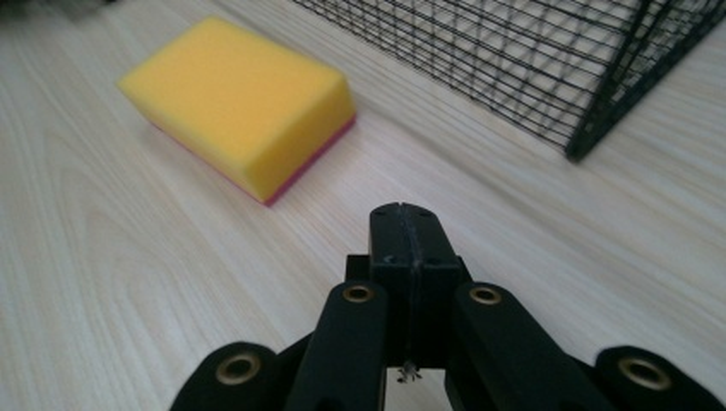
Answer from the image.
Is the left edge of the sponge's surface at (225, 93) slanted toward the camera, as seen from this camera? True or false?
False
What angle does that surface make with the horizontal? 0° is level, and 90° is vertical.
0 deg
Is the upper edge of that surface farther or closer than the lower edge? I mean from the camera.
Farther
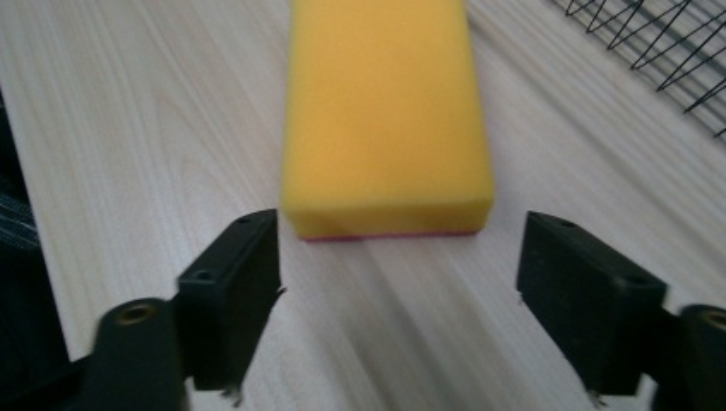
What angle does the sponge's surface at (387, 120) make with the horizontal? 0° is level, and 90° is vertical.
0 deg
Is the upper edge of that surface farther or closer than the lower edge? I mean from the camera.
Farther
